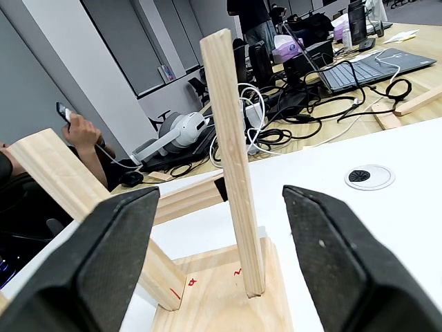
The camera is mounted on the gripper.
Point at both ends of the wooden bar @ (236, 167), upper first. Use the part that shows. (214, 31) and (257, 296)
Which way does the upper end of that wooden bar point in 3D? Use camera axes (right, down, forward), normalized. x=-0.18, y=-0.95, z=-0.27
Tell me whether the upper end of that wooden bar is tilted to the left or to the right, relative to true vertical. Right
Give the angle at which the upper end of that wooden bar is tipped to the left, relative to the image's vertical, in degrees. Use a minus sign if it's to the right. 9
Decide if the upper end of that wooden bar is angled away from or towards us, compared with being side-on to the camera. Towards
